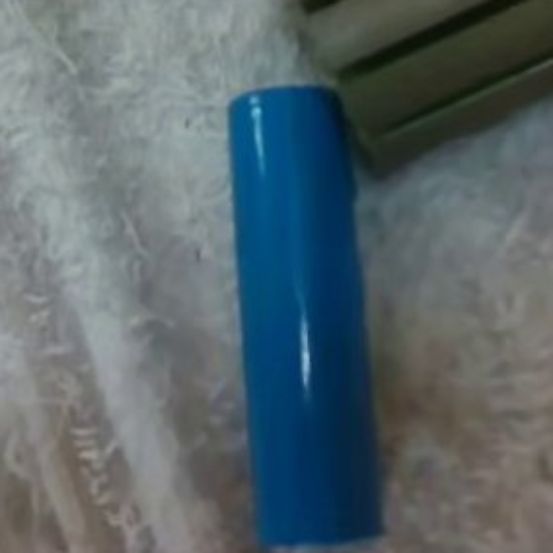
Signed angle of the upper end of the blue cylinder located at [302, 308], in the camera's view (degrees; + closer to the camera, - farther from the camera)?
-2
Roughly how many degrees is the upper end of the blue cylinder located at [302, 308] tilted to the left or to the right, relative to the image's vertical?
4 deg to the left
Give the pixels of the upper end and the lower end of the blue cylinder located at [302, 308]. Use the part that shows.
[284, 87] and [320, 545]
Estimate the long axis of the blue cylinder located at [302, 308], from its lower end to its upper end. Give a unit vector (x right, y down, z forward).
[-0.07, -1.00, 0.06]
